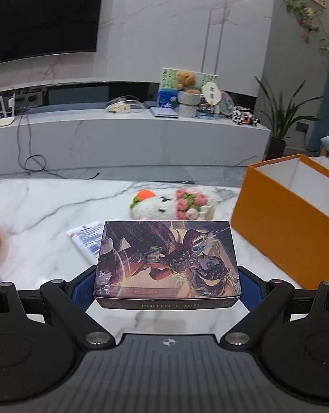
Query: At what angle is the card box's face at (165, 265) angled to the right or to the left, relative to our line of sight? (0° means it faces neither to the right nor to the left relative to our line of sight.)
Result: 0 degrees.
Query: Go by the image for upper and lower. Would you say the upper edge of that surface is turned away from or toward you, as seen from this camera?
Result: Away.
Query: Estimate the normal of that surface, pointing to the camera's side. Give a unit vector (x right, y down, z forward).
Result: x=0.00, y=-0.64, z=-0.77
